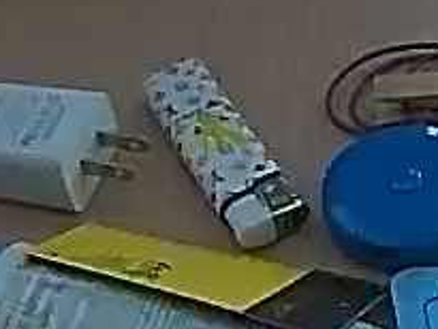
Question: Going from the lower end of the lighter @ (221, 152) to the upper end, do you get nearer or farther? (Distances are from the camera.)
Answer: Farther

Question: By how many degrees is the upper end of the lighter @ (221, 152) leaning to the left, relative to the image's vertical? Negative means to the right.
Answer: 34

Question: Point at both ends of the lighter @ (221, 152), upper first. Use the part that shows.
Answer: (164, 65) and (280, 239)

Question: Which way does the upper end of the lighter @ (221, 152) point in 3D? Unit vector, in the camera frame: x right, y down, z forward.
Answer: x=-0.40, y=-0.60, z=0.69

